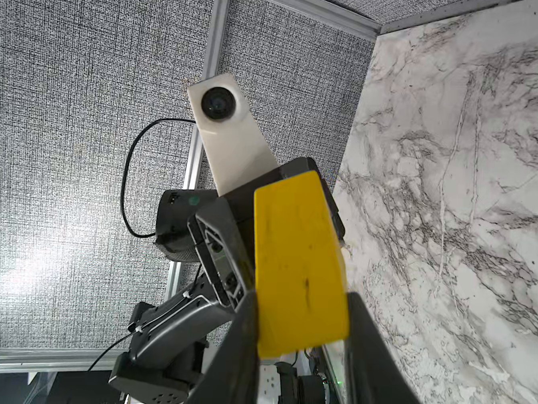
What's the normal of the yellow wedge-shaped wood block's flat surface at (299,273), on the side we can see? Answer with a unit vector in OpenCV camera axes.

[-0.34, -0.51, -0.79]

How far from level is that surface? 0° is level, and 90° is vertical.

55 deg

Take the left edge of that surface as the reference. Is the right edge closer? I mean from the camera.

yes

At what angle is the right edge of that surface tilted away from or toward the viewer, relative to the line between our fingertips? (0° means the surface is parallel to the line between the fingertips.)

toward the viewer by 14 deg

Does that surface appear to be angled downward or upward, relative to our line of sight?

upward

